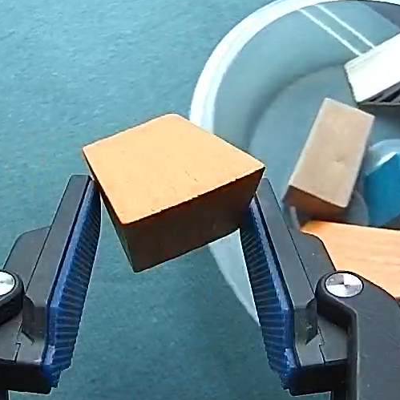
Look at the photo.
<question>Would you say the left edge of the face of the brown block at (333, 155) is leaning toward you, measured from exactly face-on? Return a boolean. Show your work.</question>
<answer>Normal (right, down, forward): (0.12, -0.51, -0.85)
Result: True</answer>
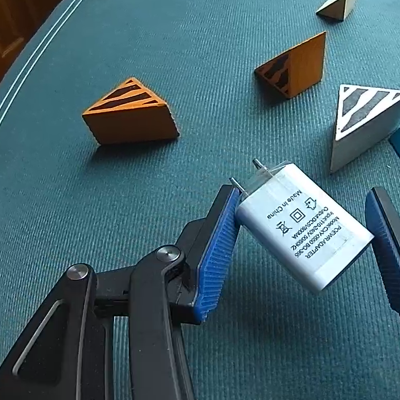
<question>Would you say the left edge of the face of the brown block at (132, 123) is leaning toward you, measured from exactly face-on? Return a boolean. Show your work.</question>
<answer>Normal (right, down, forward): (-0.07, 0.87, -0.48)
Result: False</answer>
